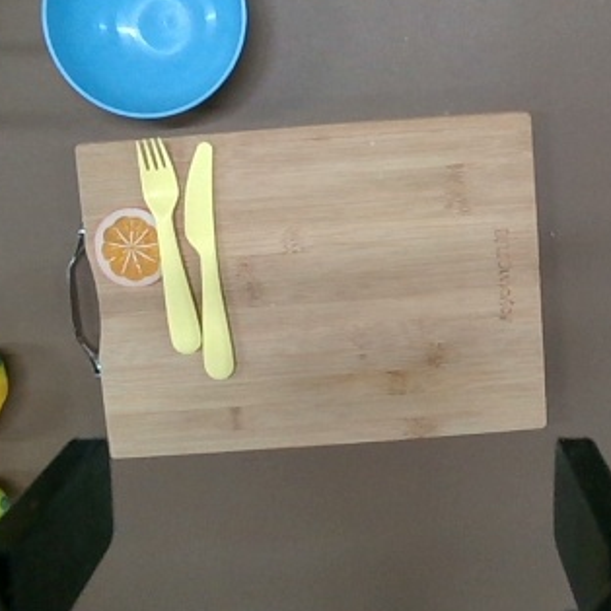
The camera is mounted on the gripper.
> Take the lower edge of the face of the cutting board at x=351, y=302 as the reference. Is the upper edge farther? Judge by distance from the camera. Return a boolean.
false
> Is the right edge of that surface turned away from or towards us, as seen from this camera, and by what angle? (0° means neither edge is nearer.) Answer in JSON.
{"direction": "towards", "degrees": 2}
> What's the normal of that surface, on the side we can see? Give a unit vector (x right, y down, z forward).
[-0.09, 0.27, -0.96]
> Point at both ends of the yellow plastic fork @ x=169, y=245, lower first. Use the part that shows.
x=188, y=353 and x=150, y=139
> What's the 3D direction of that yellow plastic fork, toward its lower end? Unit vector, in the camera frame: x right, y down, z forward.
[0.17, 0.96, 0.24]
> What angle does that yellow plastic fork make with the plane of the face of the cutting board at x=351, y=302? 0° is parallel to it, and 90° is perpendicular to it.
1 degree
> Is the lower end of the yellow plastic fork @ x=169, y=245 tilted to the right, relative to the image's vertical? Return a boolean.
true
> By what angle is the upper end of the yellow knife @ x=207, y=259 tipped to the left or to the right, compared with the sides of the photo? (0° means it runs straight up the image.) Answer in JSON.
{"direction": "left", "degrees": 7}
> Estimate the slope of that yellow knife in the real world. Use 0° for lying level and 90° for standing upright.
1 degree
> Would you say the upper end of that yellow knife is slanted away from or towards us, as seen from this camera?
towards
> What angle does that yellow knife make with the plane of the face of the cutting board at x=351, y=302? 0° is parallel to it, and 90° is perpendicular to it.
1 degree
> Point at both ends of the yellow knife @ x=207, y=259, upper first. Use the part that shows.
x=193, y=143 and x=222, y=378
